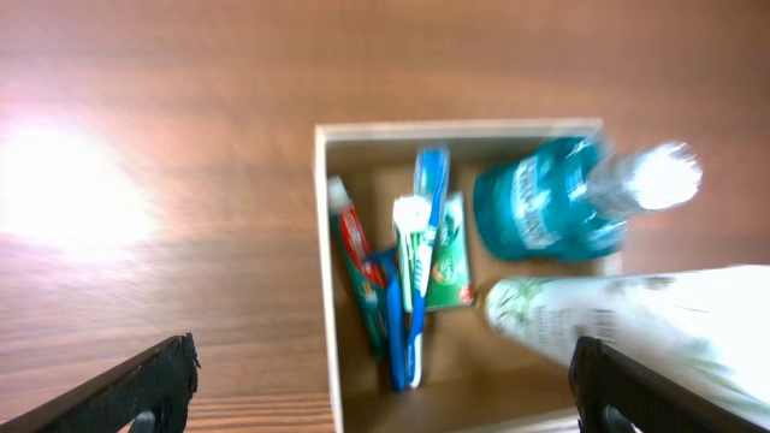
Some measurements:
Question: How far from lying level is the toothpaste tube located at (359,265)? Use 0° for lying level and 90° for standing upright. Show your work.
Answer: Ends: upper (332,177); lower (387,357)
Axis, lower to upper (right, down, forward): x=-0.30, y=-0.95, z=0.06
Up: x=0.18, y=-0.12, z=-0.98
Result: 0°

